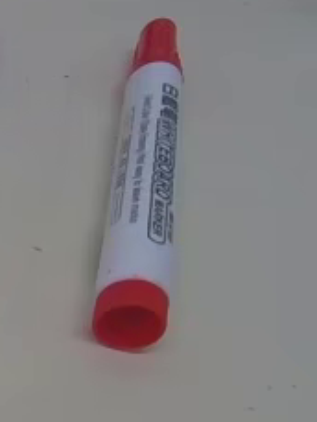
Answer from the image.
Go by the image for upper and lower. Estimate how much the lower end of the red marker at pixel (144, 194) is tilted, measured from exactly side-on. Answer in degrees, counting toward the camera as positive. 56
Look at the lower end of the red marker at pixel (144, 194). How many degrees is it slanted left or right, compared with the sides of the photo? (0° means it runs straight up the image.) left by 5°
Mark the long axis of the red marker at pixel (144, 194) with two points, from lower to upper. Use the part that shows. (131, 351) and (160, 18)
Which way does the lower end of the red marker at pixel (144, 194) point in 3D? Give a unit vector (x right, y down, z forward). x=0.00, y=0.61, z=-0.79
